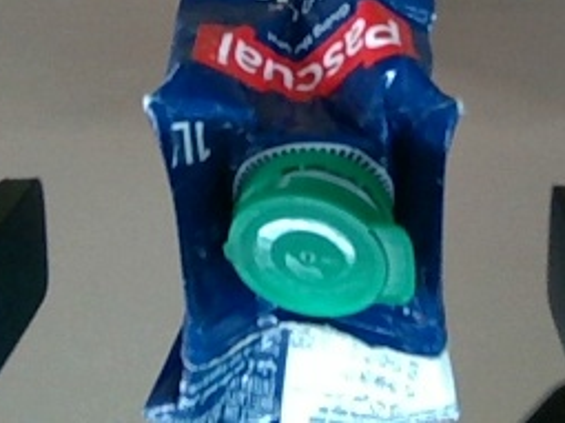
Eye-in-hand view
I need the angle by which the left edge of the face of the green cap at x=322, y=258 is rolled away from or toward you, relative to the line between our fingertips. Away by 8 deg
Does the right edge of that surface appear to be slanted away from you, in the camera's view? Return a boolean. False
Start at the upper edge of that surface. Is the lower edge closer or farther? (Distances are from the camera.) Farther
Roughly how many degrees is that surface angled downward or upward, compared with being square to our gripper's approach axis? Down by 17 deg
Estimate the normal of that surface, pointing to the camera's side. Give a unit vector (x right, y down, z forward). (-0.21, 0.68, -0.70)
